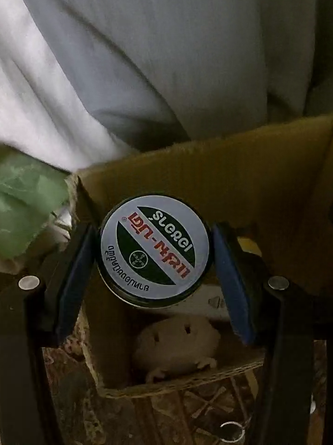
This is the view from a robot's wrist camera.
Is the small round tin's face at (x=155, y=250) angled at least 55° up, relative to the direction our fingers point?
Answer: no
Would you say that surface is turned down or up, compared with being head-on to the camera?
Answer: up
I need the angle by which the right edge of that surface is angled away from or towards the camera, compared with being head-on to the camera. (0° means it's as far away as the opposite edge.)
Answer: away by 5°
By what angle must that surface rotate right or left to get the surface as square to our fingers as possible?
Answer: turn it left by 5°
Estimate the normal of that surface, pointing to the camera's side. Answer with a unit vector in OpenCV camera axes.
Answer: [0.12, -0.24, -0.96]
